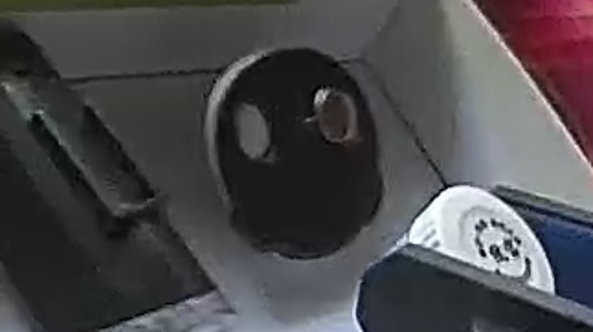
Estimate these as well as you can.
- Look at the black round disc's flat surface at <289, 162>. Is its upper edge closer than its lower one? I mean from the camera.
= No.
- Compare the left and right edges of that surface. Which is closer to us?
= The left edge.
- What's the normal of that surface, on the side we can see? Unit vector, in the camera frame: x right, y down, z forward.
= [0.66, -0.18, -0.73]
